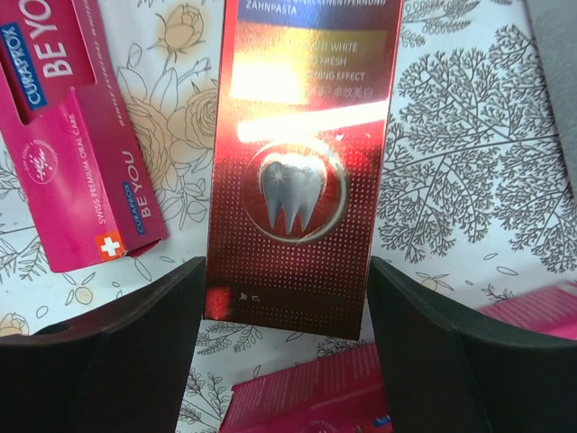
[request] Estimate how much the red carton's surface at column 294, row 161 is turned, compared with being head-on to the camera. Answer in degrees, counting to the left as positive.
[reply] 4
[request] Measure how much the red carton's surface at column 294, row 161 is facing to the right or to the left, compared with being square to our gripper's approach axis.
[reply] Left by 6°.
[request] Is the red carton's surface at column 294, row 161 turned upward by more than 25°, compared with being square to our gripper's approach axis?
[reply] Yes.
